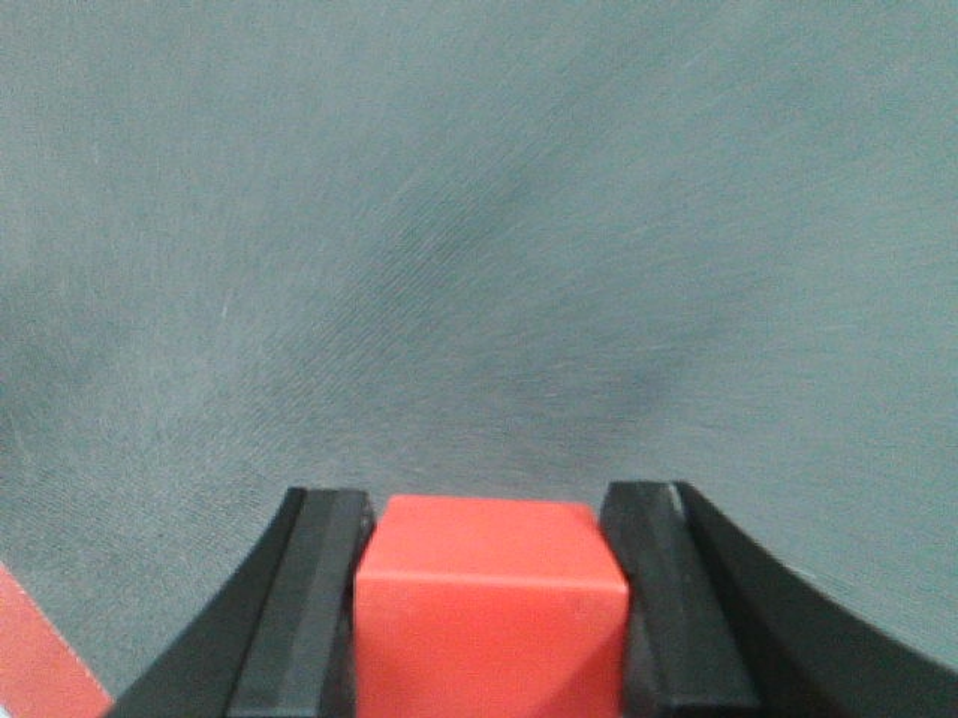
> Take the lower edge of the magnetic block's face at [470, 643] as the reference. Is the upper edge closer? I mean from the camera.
Yes
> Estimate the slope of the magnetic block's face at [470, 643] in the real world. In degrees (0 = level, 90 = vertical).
34 degrees
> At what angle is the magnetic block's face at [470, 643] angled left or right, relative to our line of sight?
0 degrees
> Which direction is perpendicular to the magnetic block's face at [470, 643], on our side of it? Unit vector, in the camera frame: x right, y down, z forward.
x=0.01, y=0.31, z=-0.95
